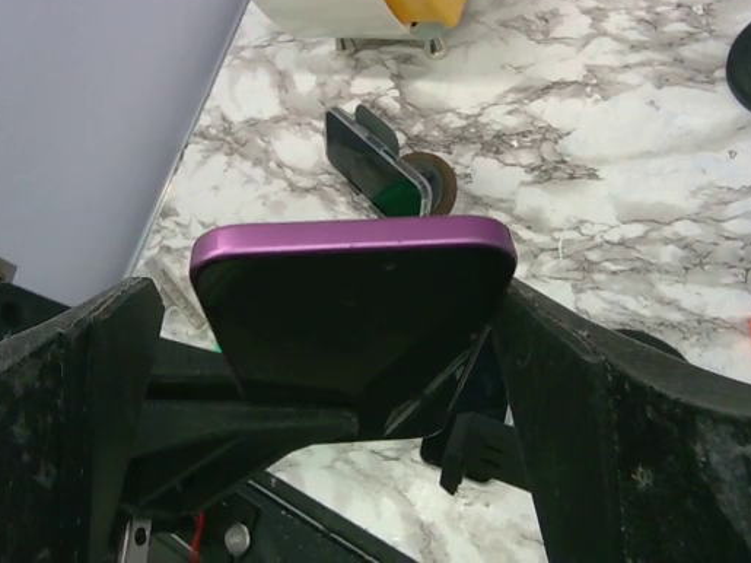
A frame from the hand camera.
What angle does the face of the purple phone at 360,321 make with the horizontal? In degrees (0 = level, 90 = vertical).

78 degrees

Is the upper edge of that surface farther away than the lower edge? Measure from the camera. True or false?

false

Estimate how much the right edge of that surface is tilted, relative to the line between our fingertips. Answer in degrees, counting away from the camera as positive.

2

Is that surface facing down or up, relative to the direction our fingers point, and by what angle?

3 degrees down

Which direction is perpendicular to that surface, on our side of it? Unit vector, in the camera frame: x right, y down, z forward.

[0.08, 0.86, -0.50]

